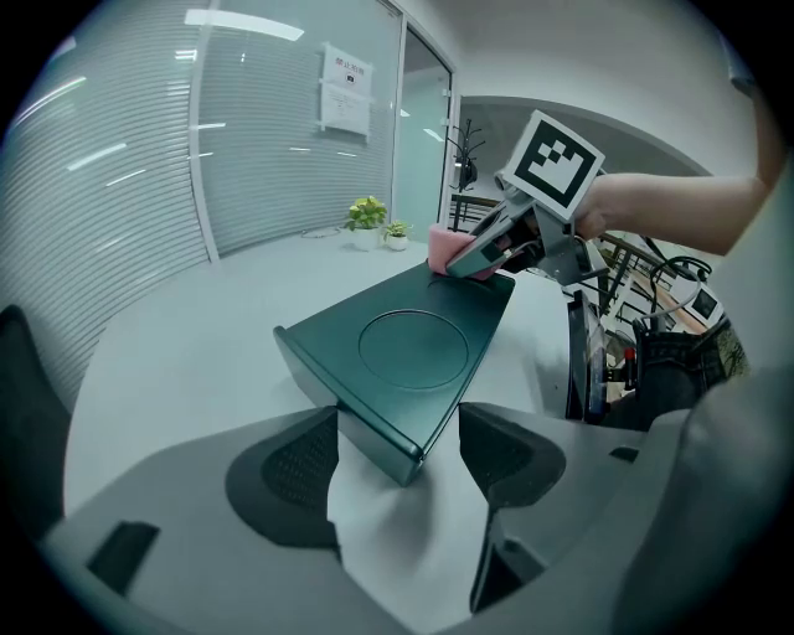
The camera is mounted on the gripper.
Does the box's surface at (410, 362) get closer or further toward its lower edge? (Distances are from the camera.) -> Closer
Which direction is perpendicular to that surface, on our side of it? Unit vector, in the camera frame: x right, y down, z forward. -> x=0.04, y=-0.81, z=-0.59
